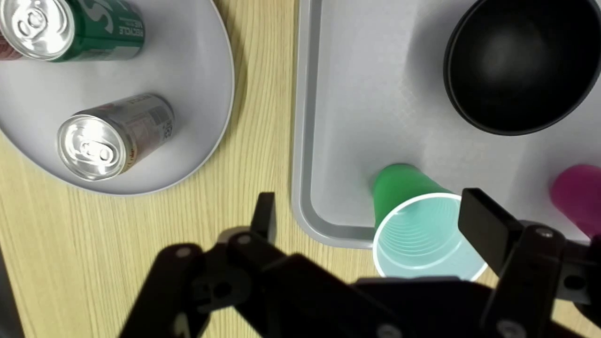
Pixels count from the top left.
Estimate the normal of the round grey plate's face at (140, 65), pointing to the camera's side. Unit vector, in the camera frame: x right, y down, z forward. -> [-0.04, 0.30, -0.95]
